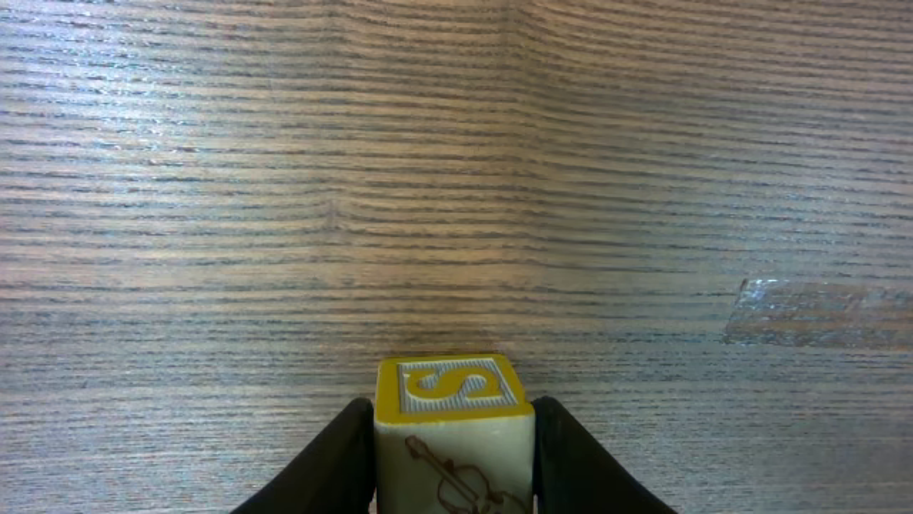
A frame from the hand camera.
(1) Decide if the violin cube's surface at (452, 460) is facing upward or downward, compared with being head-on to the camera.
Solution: Downward
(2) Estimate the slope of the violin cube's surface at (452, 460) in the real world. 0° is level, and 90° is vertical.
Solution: 2 deg
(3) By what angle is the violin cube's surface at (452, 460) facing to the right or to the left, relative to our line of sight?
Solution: 5 deg to the right
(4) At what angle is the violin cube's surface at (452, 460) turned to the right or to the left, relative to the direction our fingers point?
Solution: 5 deg to the right
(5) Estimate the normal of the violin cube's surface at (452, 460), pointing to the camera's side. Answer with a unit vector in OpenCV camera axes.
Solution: (0.09, 0.17, -0.98)
